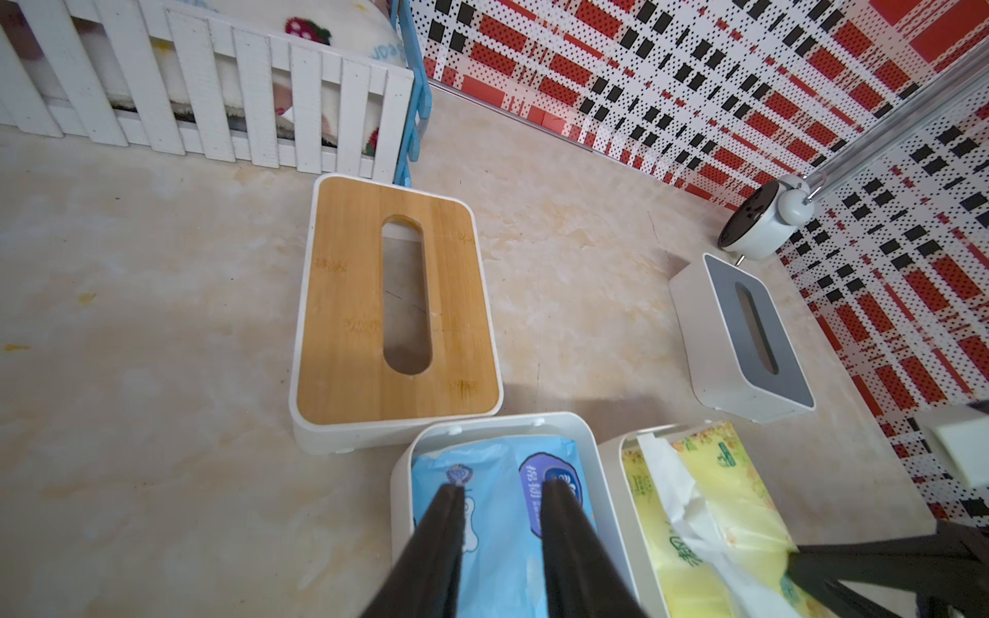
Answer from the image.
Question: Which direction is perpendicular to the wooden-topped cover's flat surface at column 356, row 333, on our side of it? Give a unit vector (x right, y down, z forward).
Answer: (0.41, -0.50, -0.77)

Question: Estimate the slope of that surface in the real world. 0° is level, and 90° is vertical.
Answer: 0 deg

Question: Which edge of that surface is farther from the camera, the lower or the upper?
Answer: the upper edge

